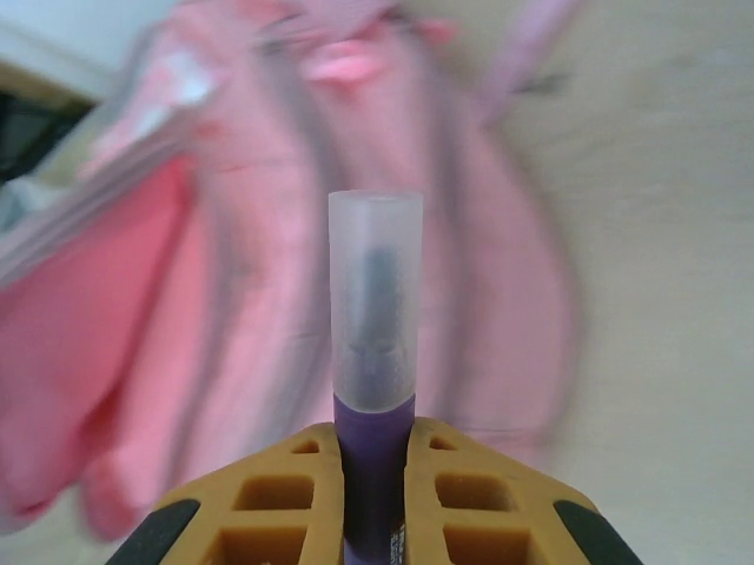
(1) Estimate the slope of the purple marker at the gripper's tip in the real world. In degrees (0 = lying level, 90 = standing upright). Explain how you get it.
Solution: Ends: lower (376, 564); upper (370, 191)
Axis, upper to lower (right, down, forward): [0.01, 0.98, 0.18]
Up: [-0.57, -0.13, -0.81]
Result: 16 degrees.
